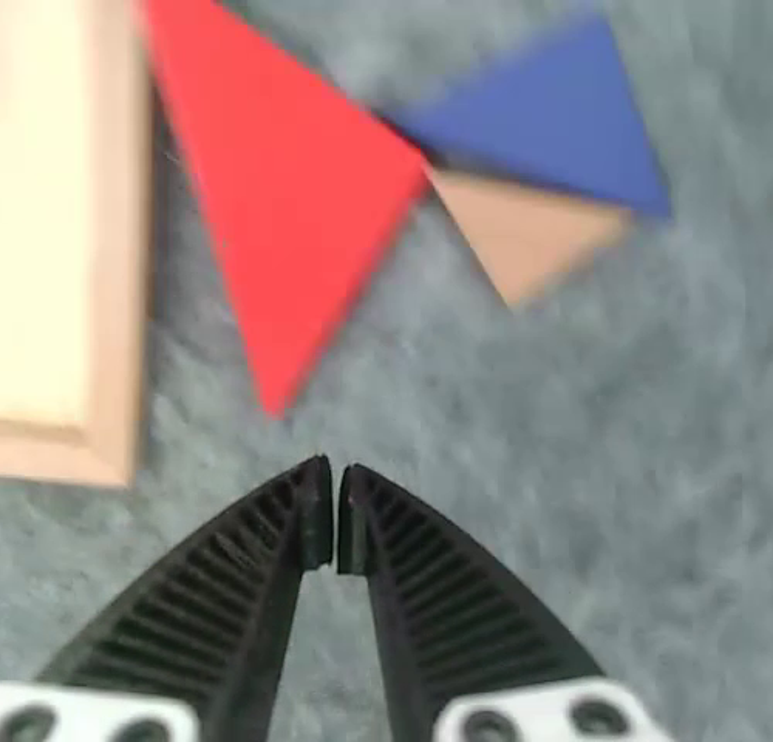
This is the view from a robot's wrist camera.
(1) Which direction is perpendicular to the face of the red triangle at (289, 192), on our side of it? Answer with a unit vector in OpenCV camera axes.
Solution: [0.19, 0.29, -0.94]
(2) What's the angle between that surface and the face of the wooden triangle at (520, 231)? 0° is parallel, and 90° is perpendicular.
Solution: 3 degrees.
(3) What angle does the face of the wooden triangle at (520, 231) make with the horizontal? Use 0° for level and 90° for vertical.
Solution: 1 degree.
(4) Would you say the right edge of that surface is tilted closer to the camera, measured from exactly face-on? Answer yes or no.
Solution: No.
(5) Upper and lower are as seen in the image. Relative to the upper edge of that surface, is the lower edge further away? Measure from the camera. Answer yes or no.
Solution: Yes.
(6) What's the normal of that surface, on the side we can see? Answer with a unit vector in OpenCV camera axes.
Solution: [0.15, 0.33, -0.93]
